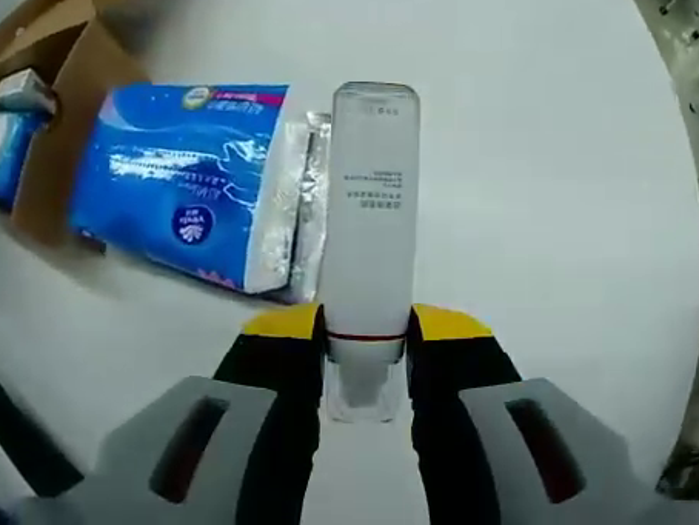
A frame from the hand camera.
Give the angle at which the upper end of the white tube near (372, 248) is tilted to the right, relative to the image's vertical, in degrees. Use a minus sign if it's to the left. 4
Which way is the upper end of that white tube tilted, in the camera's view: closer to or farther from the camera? closer
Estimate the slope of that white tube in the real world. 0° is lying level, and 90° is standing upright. 16 deg
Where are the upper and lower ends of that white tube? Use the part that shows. (380, 83) and (360, 410)
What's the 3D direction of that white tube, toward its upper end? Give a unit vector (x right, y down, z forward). (0.05, -0.97, -0.23)
